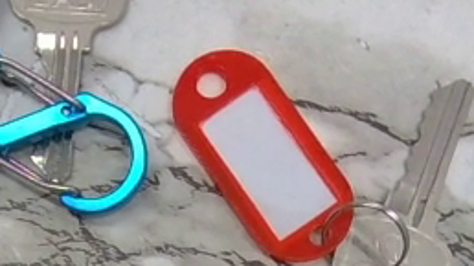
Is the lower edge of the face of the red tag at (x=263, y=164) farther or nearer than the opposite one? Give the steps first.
Normal (right, down, forward): x=0.05, y=-0.38, z=-0.93
Result: Nearer.
